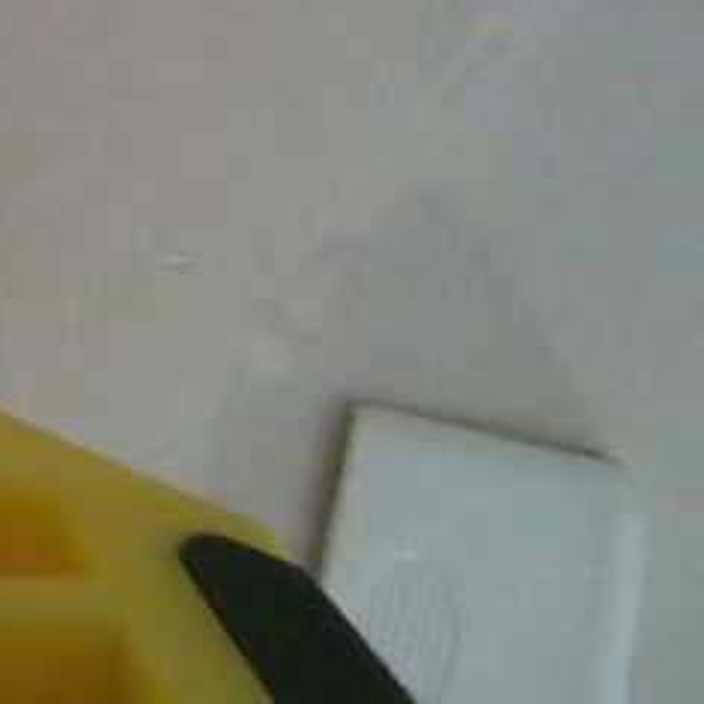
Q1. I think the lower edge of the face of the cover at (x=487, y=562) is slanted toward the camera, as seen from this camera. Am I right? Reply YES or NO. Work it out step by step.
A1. Normal (right, down, forward): (0.39, 0.14, -0.91)
Result: NO

